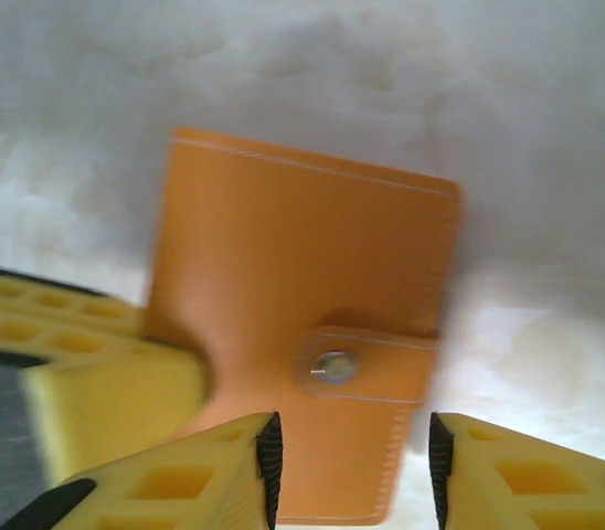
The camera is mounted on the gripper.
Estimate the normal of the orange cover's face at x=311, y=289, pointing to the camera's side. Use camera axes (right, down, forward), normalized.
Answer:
x=-0.01, y=0.21, z=-0.98
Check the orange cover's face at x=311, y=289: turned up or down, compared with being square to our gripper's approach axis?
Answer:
up
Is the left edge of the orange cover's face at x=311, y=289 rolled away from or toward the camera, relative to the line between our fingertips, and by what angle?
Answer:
6 degrees toward
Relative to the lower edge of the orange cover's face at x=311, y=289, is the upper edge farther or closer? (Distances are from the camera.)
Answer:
closer
